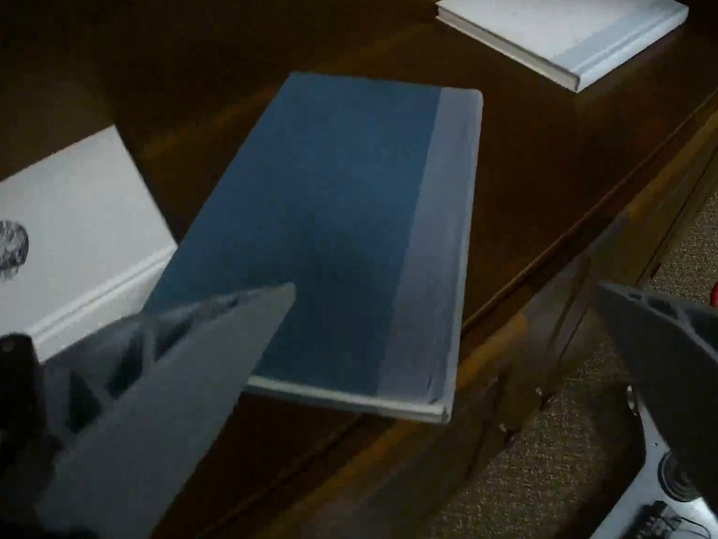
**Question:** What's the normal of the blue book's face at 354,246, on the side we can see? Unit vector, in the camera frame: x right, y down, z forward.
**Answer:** x=-0.09, y=-0.53, z=-0.84

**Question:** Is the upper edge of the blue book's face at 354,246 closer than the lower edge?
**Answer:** No.

